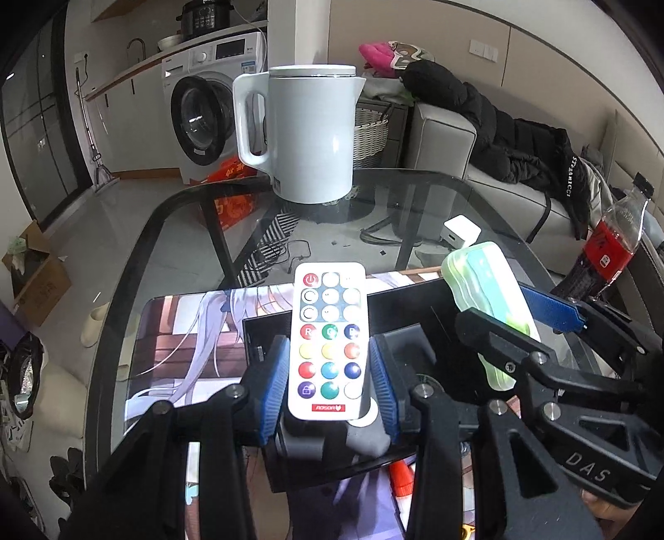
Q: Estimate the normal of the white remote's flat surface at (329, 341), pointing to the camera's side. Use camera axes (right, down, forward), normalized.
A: (-0.01, -0.49, -0.87)
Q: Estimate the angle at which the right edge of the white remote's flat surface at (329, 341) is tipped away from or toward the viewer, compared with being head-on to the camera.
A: Toward the viewer by 1°.
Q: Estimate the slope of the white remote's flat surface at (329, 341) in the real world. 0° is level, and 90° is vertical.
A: 15°.
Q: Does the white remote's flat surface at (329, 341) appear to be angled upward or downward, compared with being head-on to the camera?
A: Upward.
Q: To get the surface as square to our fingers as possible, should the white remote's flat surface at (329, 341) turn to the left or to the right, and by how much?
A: Turn it to the right by 2°.
